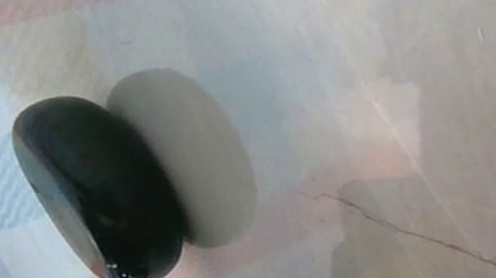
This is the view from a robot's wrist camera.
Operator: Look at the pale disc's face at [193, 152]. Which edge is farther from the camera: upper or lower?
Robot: Lower.
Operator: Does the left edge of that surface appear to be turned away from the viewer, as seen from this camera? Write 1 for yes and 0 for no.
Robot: 1
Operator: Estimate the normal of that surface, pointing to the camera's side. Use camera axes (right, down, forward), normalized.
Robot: x=-0.84, y=0.39, z=-0.39
